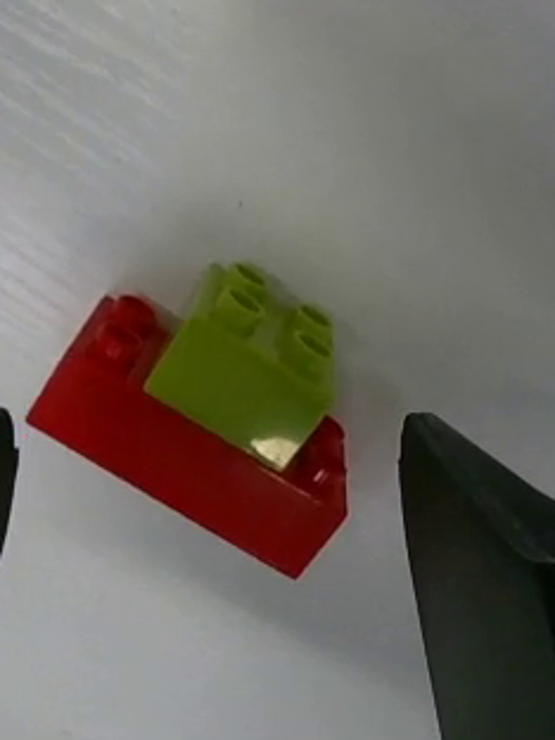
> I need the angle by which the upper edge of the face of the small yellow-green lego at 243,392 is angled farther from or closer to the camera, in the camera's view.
20 degrees closer
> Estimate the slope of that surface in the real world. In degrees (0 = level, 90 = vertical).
5 degrees
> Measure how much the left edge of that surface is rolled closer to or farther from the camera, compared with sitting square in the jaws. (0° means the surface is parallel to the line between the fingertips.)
2 degrees farther
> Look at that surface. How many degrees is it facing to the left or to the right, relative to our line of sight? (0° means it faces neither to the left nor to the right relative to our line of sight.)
2 degrees left
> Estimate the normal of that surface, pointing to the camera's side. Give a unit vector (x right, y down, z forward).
x=0.00, y=0.32, z=-0.95
